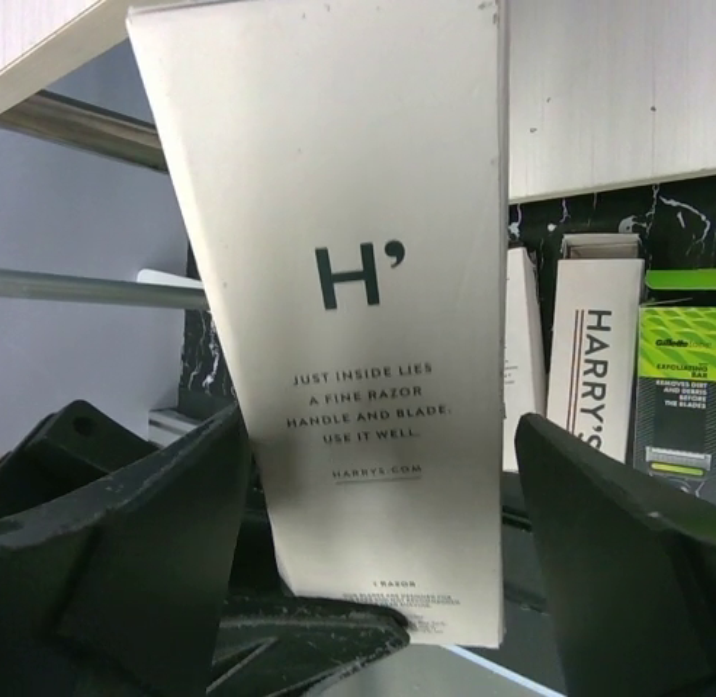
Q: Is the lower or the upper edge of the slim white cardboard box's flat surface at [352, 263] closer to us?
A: Upper
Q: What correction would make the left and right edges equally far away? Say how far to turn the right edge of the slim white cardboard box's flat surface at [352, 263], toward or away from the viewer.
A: Turn it 6 degrees away from the viewer
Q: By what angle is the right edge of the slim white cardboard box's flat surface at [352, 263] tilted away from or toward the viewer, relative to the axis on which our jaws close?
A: 3 degrees toward
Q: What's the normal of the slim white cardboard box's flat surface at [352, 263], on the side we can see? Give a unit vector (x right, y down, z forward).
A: x=-0.09, y=0.48, z=-0.87
